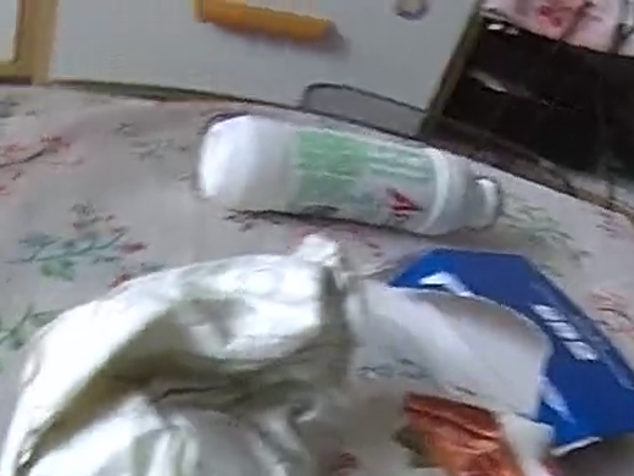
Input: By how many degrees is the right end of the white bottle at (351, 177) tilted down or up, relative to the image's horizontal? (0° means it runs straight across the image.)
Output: Down by 10°
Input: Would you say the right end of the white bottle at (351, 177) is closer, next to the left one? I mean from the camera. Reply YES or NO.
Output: NO
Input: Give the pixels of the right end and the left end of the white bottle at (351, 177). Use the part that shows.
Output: (500, 211) and (199, 158)
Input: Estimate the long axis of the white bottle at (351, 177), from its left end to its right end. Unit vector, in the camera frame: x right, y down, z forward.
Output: (0.92, 0.12, 0.37)
